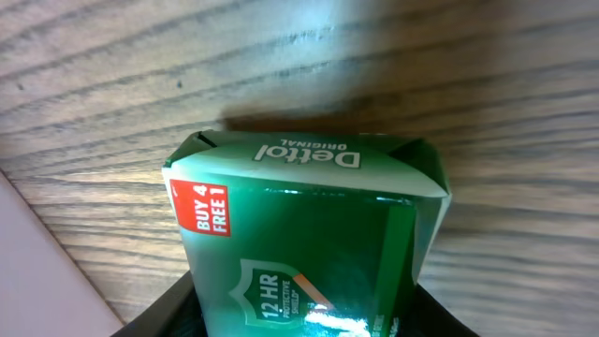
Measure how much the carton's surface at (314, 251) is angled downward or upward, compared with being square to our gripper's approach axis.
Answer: down by 1 degree
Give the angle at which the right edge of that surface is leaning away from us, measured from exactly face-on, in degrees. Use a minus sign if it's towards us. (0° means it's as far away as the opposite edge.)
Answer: -9
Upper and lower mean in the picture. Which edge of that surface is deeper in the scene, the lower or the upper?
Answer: lower
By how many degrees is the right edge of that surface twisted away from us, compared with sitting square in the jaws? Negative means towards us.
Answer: -9
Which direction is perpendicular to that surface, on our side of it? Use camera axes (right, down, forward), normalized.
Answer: (-0.15, 0.43, -0.89)
